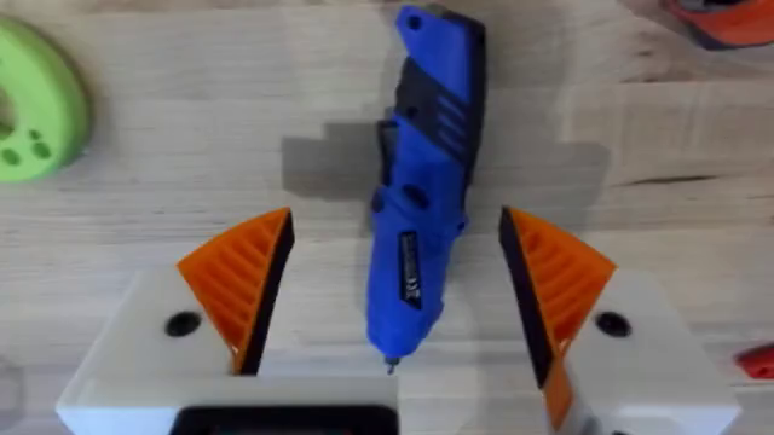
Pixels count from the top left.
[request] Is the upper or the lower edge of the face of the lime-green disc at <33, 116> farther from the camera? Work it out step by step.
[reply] Normal (right, down, forward): x=-0.04, y=0.43, z=-0.90
Result: lower
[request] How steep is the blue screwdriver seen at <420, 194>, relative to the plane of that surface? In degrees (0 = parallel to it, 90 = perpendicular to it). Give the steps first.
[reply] Ends: lower <389, 373>; upper <453, 9>
Axis, upper to lower (right, down, forward): x=-0.14, y=0.92, z=0.37
Other normal: x=-0.04, y=0.43, z=-0.90
Result: 3 degrees
